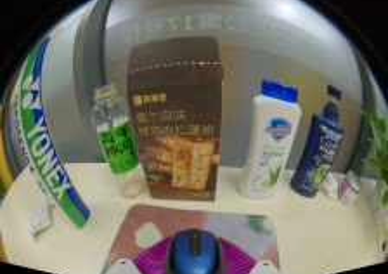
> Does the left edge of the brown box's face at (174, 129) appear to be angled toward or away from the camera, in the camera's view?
Away.
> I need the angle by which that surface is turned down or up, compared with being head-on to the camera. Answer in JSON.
{"direction": "down", "degrees": 23}
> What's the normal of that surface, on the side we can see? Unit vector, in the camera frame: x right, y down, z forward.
(-0.09, 0.42, -0.90)
